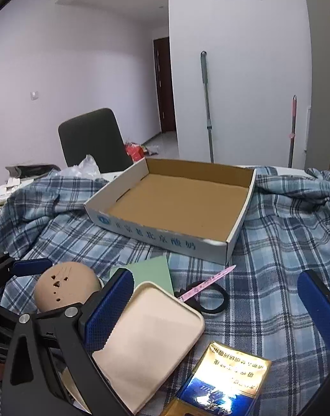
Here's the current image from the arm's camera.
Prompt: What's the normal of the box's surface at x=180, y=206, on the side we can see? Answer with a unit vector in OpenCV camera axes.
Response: (-0.18, -0.80, -0.58)

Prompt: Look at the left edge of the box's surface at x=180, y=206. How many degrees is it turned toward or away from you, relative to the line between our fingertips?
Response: Away by 2 degrees.

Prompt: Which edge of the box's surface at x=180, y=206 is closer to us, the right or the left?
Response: Right.

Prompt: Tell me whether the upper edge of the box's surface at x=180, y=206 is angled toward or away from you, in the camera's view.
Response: Away.

